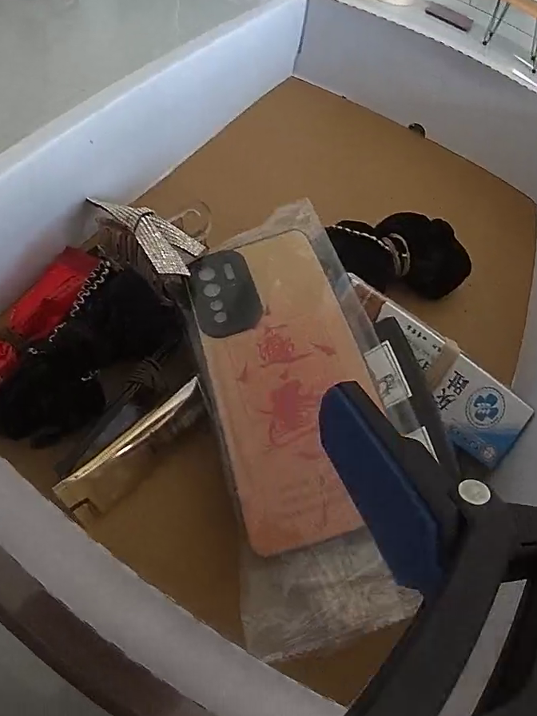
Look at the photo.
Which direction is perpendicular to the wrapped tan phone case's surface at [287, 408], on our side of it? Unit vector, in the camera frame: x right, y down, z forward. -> [0.00, -0.44, -0.90]
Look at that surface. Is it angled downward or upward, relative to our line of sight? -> Up
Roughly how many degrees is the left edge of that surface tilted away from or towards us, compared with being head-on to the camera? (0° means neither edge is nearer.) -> 3 degrees towards
